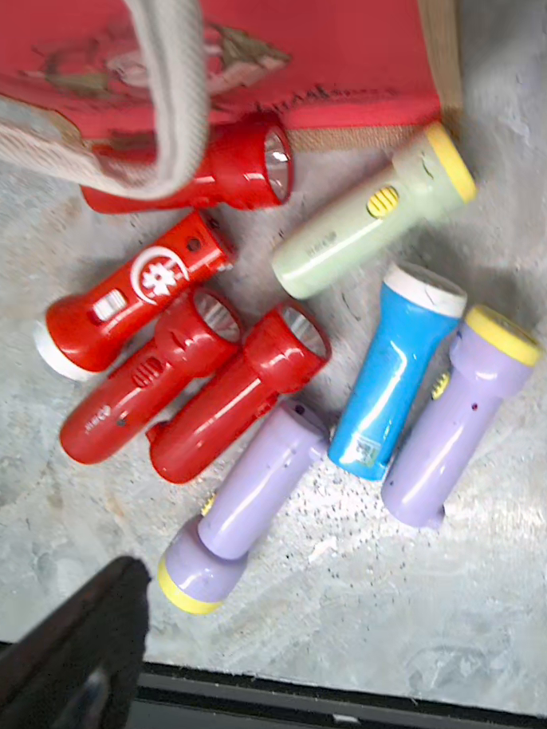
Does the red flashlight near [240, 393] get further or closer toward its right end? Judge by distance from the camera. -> closer
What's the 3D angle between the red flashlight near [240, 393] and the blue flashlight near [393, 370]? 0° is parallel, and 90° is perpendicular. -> 26 degrees
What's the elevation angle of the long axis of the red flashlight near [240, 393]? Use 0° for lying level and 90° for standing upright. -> 2 degrees
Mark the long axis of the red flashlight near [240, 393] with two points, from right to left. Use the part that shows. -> [313, 321] and [159, 474]
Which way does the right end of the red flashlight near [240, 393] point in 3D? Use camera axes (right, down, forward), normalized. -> [0.67, -0.63, -0.39]
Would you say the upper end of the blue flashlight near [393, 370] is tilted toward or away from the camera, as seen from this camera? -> toward the camera
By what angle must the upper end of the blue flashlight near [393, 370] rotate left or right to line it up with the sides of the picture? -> turn it left by 21 degrees
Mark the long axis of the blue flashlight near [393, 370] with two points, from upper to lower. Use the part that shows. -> [431, 272] and [354, 474]
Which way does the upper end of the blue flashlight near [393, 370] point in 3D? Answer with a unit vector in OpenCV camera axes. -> [0.29, -0.86, -0.42]
